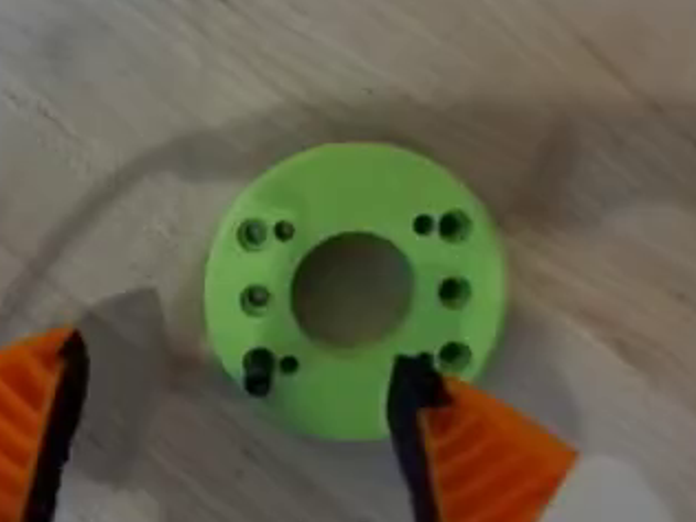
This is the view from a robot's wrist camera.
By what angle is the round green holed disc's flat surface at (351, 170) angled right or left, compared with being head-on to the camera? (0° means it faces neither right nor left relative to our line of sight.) 5 degrees right.
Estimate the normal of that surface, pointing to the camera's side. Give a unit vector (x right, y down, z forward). [0.08, 0.08, -0.99]
